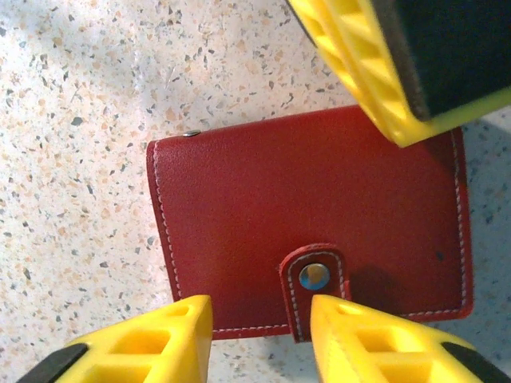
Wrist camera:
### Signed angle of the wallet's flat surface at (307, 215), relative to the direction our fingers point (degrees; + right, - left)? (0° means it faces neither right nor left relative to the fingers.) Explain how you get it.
Normal (right, down, forward): x=-0.09, y=0.13, z=-0.99
Fingers: x=0.01, y=-0.43, z=0.90
Result: -5

